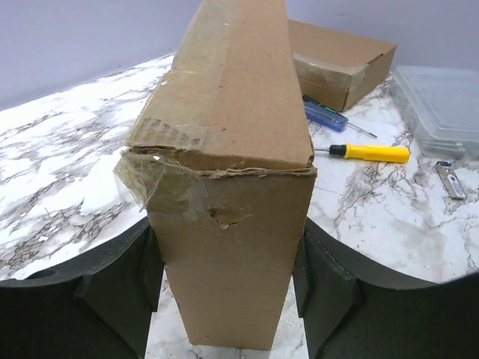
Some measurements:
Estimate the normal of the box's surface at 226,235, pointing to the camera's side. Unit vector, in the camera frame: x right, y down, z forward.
[-0.08, 0.69, -0.72]

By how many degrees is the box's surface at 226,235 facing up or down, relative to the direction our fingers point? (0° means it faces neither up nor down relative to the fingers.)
6 deg up

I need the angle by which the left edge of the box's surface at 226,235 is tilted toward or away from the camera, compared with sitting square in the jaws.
4 deg away from the camera

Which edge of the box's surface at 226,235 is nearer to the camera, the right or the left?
The right edge

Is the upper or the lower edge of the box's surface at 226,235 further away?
The lower edge

